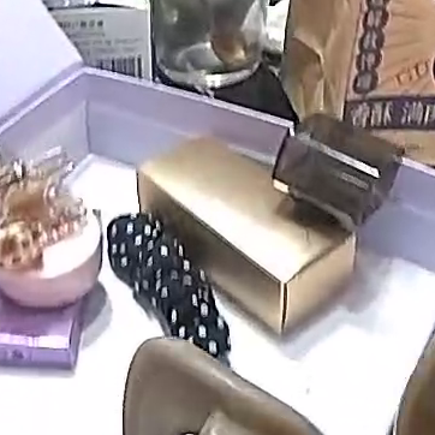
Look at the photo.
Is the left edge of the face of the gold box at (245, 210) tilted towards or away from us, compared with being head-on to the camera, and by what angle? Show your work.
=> Normal (right, down, forward): (-0.03, -0.73, -0.68)
Result: 0 degrees.
